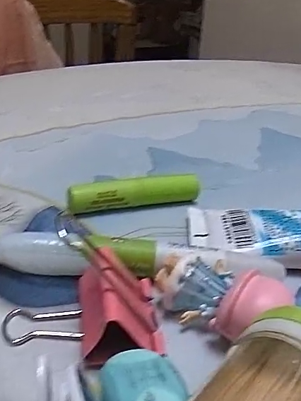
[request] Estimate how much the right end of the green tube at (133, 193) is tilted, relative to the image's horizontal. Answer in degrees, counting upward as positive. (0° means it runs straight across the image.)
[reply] 7
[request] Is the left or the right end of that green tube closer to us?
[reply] left
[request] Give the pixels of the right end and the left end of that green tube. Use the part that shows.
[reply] (199, 186) and (66, 202)
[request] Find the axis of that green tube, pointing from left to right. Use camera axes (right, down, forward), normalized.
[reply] [0.91, -0.12, 0.41]
